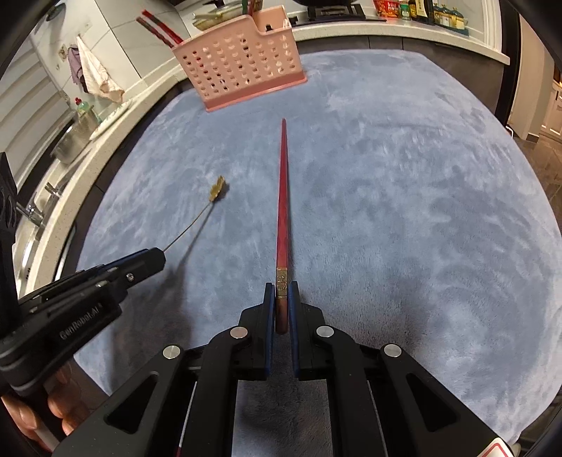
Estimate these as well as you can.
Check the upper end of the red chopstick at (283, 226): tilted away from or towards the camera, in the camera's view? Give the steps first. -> Ends: upper (284, 118); lower (281, 334)
Axis, lower to upper (right, down, forward): (0.02, -0.80, 0.60)
Result: away
